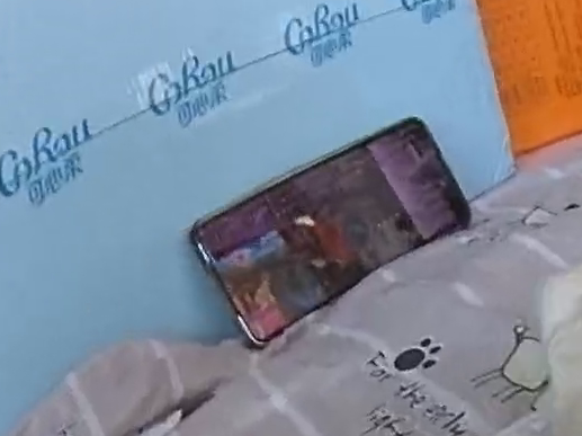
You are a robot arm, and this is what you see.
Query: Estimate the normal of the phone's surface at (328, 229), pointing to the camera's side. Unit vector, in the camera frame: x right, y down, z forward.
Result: (0.31, -0.34, -0.89)
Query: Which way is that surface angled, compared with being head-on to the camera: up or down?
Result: up
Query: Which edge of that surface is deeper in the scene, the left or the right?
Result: right
